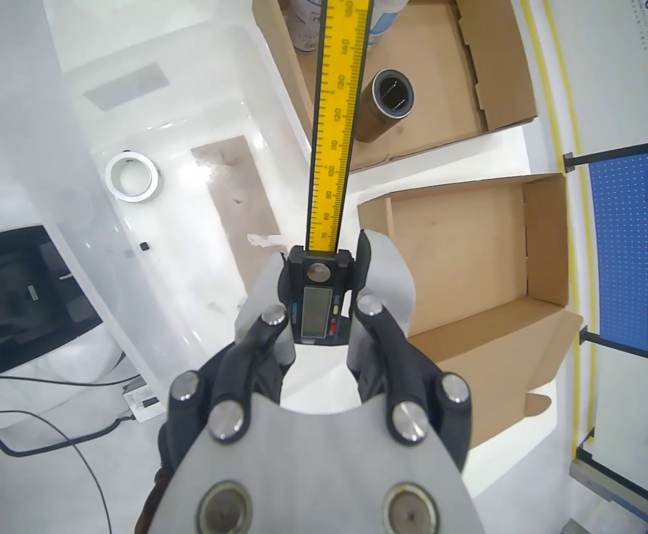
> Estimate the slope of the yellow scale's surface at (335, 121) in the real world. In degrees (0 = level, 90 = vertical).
30°
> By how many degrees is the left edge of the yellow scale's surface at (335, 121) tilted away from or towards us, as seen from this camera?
Towards by 4°
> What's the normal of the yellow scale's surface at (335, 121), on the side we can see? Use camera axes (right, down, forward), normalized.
(0.03, 0.57, -0.82)
